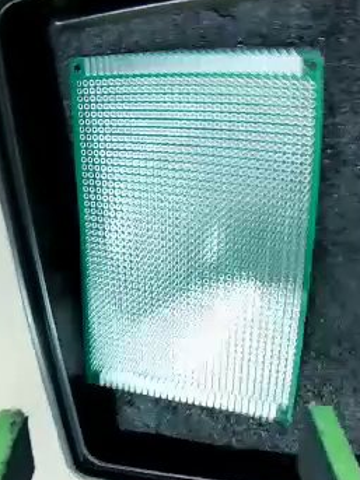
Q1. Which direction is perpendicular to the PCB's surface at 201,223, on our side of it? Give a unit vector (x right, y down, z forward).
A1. x=-0.29, y=0.28, z=-0.92

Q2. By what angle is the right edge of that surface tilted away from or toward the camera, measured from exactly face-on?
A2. 15° toward

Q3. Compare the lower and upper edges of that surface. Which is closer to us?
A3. Upper

